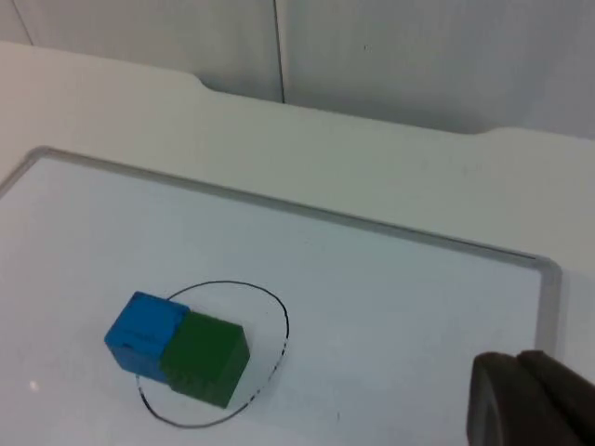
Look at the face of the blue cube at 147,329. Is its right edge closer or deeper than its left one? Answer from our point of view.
Closer.
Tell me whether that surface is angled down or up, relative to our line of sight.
Up.
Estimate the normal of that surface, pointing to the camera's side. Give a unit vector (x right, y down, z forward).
(-0.08, -0.64, -0.76)
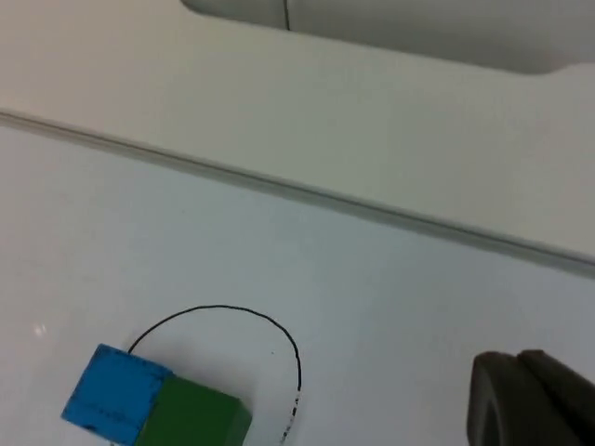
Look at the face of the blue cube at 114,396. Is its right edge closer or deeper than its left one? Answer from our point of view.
Closer.
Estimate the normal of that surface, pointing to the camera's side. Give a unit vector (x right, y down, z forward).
(-0.09, -0.50, -0.86)
